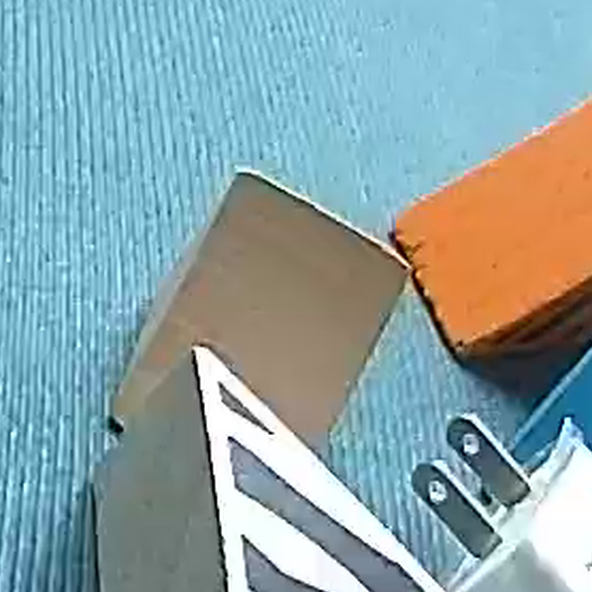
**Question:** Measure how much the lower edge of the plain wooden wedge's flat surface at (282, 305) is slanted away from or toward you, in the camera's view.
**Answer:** Away from me by 2 degrees

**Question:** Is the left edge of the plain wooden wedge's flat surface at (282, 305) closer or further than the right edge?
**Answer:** Closer

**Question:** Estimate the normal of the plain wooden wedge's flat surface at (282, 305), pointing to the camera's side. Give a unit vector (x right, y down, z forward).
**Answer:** x=0.25, y=0.03, z=-0.97

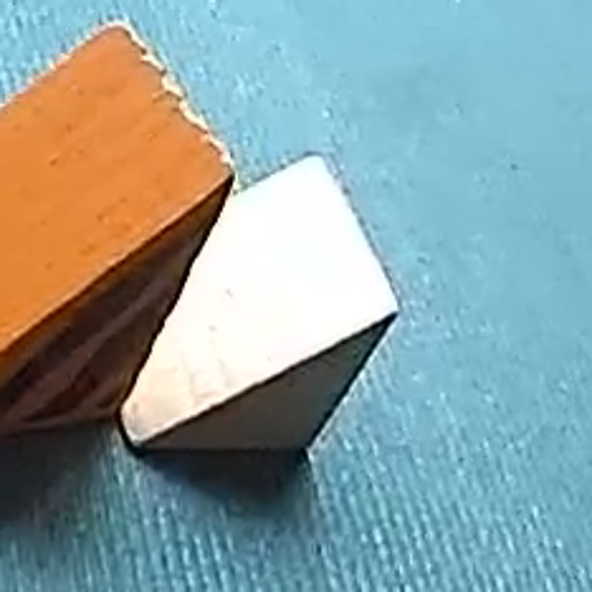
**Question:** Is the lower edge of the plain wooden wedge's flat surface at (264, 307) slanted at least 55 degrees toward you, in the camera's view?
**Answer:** No

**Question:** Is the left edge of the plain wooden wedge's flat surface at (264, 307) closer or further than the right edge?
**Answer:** Further

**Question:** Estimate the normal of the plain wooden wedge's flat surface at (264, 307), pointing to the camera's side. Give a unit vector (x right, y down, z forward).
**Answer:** x=-0.28, y=-0.52, z=-0.81

